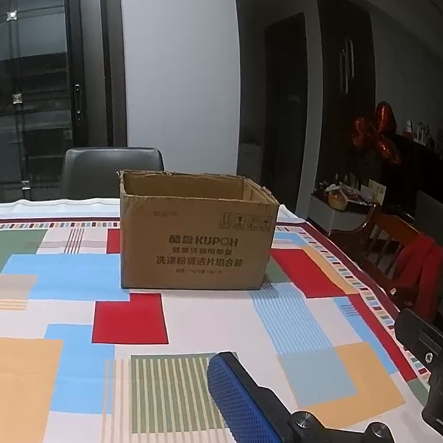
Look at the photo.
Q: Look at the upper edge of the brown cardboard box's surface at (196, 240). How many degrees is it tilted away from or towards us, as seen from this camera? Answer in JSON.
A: {"direction": "towards", "degrees": 28}
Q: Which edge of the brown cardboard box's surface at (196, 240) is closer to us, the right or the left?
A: The left edge
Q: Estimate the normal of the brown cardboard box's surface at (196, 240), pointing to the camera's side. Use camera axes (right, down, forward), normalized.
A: [0.25, 0.40, -0.88]
